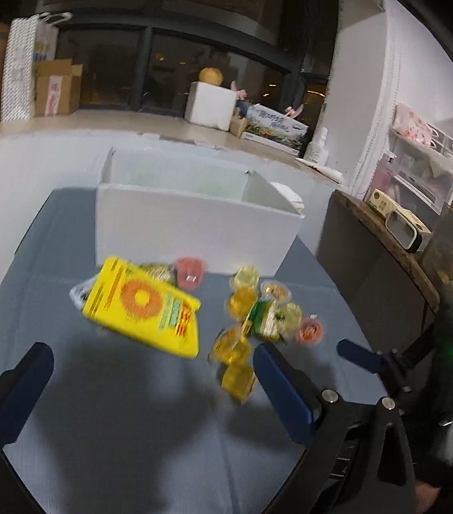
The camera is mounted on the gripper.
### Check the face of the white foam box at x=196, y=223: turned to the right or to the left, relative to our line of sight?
Right

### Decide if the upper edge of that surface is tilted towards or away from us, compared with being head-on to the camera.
Towards

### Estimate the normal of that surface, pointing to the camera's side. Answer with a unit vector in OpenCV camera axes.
(0.28, 0.64, -0.71)

